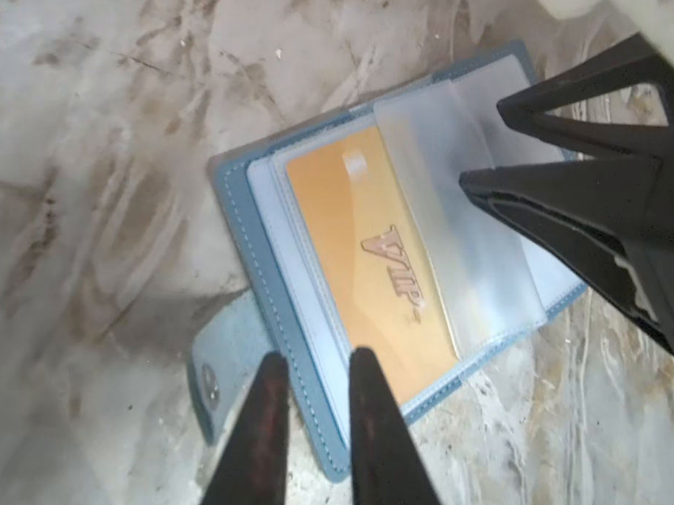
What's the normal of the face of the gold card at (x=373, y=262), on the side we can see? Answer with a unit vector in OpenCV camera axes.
(0.40, -0.02, -0.91)
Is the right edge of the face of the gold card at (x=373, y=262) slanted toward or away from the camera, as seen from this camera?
away
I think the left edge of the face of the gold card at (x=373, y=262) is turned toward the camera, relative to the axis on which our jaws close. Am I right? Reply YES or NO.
YES
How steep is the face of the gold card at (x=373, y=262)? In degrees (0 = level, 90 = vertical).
1°
